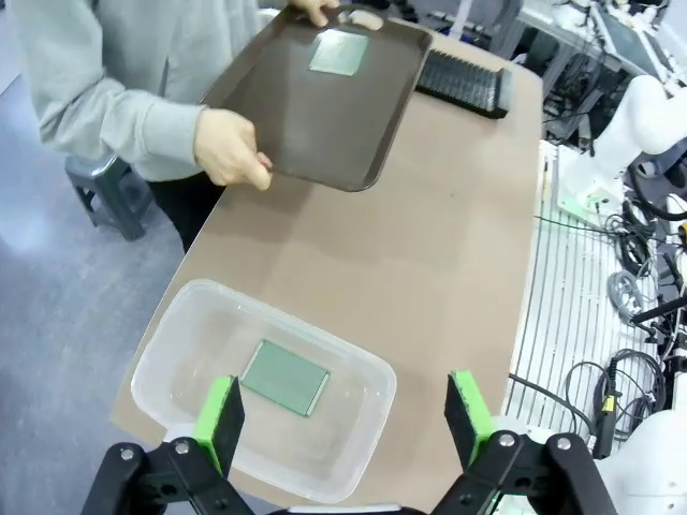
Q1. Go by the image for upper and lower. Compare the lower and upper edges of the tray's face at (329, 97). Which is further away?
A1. the upper edge

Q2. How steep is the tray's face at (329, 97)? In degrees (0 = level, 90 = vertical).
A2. 5°

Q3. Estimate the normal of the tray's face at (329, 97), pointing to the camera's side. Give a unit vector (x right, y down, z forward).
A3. (0.02, -0.38, -0.92)

